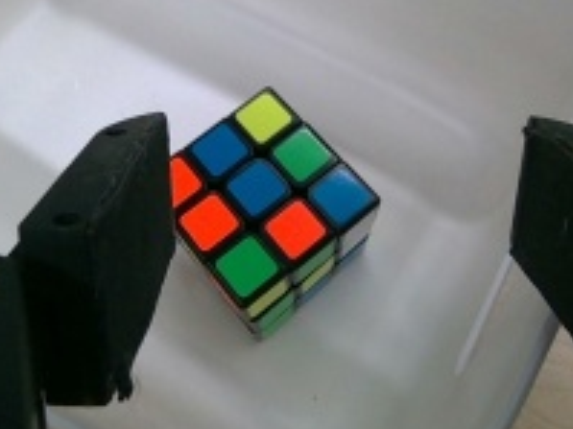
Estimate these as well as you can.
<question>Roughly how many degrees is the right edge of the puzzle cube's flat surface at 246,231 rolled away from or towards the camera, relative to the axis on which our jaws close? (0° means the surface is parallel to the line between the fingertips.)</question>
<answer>1° towards</answer>
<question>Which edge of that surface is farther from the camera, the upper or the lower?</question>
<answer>upper</answer>
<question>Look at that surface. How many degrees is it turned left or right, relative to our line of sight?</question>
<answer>5° left</answer>
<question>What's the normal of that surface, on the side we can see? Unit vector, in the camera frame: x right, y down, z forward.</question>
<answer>x=-0.02, y=-0.29, z=-0.96</answer>
